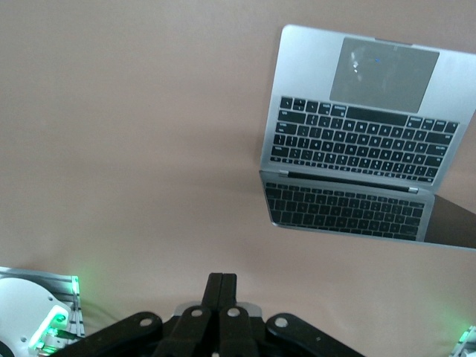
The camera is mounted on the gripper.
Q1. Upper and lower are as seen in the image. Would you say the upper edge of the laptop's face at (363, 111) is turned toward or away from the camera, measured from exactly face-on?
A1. Toward.

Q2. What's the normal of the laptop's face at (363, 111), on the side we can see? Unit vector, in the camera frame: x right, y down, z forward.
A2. [-0.01, 0.39, -0.92]

